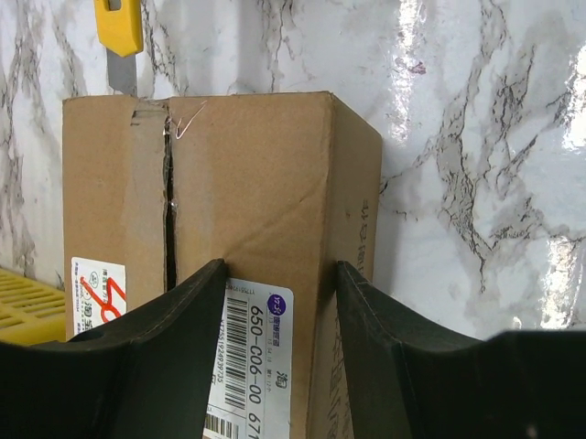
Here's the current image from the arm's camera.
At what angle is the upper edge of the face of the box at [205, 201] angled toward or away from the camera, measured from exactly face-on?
Toward by 1 deg.
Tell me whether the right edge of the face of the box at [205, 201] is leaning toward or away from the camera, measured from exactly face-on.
Toward.
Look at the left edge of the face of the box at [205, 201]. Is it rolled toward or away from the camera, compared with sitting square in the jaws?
Away.
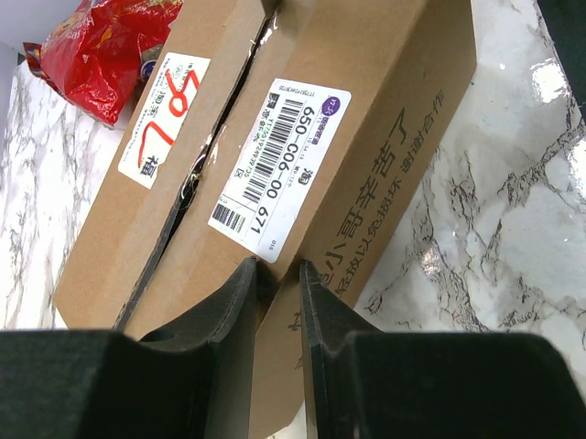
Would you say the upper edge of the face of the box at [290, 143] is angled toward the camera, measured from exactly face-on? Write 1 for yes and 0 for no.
0
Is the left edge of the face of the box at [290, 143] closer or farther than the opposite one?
Farther.
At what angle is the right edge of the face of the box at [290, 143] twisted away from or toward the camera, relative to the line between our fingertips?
Toward by 30 deg.
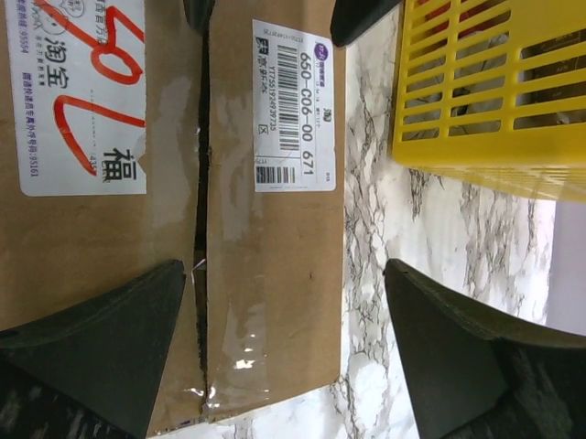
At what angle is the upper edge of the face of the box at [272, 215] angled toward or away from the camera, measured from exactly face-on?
Toward by 3 deg.
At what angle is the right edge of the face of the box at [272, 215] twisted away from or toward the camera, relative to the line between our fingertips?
Away by 33 deg.
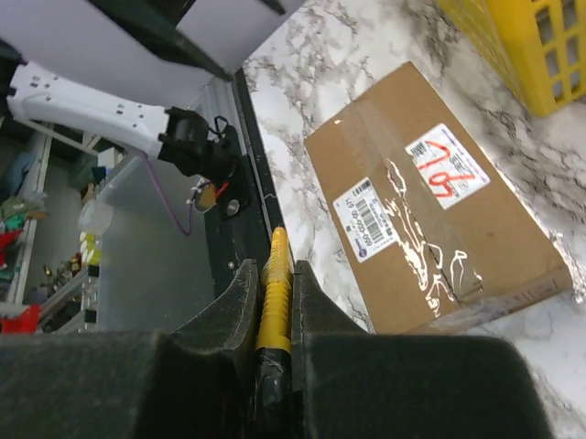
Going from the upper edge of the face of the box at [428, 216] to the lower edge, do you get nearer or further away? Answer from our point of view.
Nearer.
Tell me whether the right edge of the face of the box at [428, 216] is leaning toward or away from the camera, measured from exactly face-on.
Toward.
